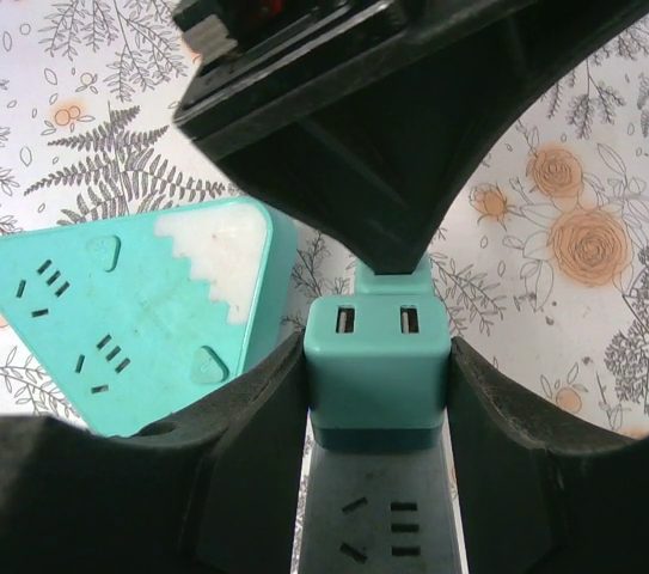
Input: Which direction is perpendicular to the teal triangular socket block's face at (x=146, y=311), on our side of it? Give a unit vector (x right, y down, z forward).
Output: (-0.24, -0.03, -0.97)
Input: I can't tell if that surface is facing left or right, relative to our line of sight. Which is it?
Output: Left
